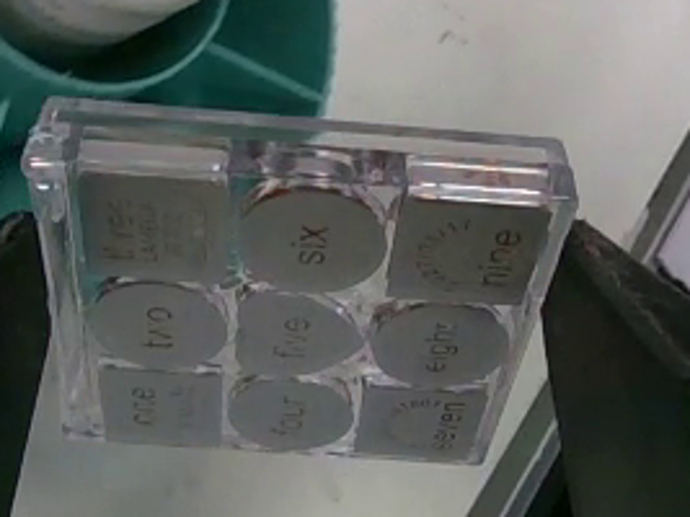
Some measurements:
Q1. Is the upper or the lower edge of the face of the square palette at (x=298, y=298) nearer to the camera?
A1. the upper edge

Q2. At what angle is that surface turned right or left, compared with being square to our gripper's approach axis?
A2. left by 2 deg

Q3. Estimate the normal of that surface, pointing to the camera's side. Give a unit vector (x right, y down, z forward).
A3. x=-0.04, y=0.70, z=-0.71

